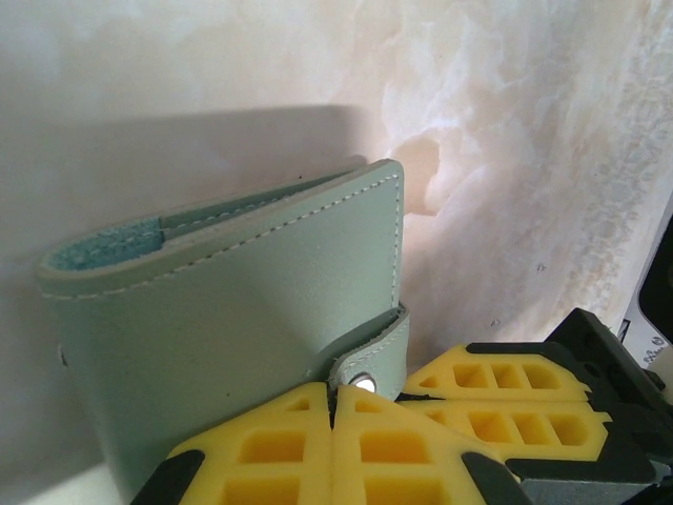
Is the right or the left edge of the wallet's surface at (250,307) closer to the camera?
left
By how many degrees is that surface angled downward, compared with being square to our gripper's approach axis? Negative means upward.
-3
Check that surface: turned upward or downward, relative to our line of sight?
down
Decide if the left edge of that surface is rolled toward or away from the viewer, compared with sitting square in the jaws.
toward
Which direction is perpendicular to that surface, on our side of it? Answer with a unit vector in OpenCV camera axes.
[0.69, 0.28, -0.67]
